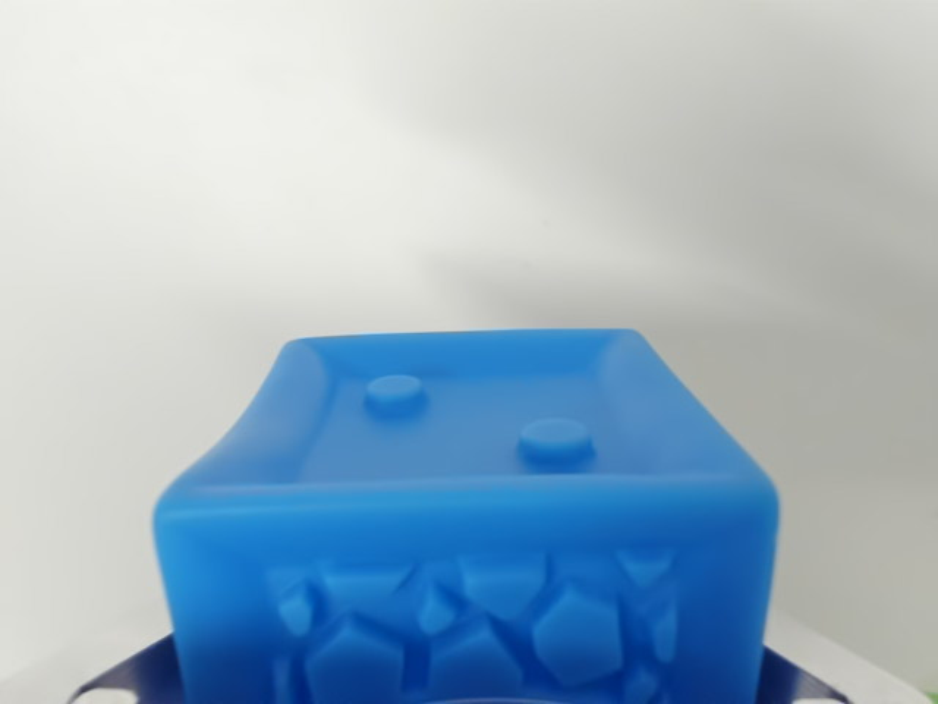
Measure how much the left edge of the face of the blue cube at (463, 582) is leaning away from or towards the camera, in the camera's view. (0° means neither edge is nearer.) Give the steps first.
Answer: Normal (right, down, forward): (0.02, 0.27, -0.96)
Result: towards the camera by 1°
